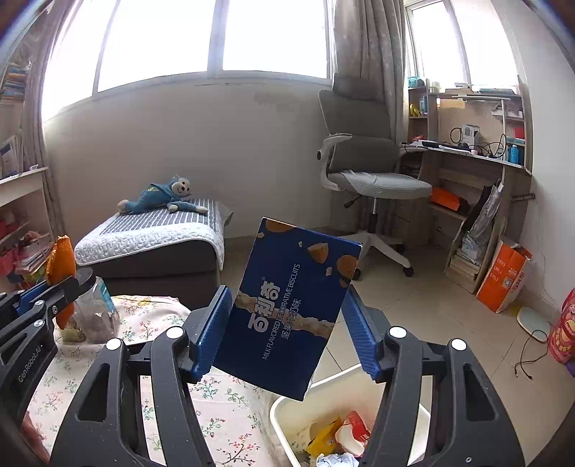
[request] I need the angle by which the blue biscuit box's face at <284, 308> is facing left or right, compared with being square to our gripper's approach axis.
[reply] Left by 7°
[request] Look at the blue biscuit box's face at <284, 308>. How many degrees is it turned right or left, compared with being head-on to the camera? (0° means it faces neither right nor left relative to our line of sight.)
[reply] Left by 7°
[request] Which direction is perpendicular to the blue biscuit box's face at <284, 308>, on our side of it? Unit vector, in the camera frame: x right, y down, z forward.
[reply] (-0.11, -0.24, -0.96)
